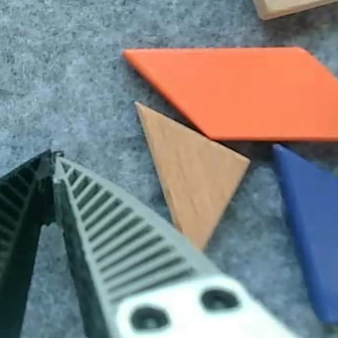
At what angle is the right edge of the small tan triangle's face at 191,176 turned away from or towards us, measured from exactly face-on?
8° away
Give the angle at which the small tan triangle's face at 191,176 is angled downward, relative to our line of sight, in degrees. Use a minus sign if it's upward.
5
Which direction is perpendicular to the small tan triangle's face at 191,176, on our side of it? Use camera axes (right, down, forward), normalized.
[0.09, 0.07, -0.99]
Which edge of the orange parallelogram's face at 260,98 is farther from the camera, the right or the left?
right
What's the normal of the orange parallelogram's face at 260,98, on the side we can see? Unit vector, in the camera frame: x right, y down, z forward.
[0.09, 0.07, -0.99]
